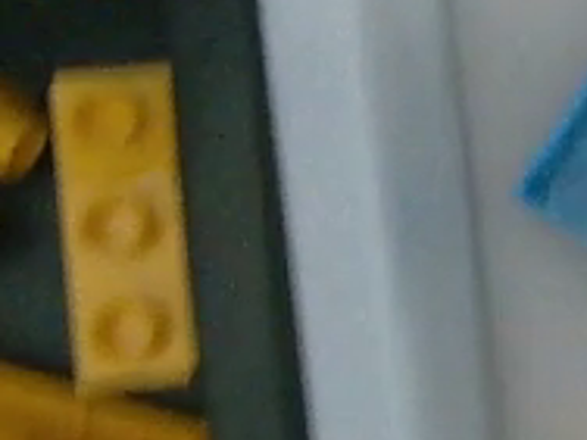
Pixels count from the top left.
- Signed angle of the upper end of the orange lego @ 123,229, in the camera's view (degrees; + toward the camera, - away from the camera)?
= -6
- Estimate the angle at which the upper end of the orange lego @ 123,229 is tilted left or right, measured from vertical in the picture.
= 5° left
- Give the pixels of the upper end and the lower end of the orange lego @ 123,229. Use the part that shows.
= 108,67 and 139,390
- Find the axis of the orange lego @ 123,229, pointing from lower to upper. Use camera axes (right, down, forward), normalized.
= (-0.09, -0.99, 0.10)
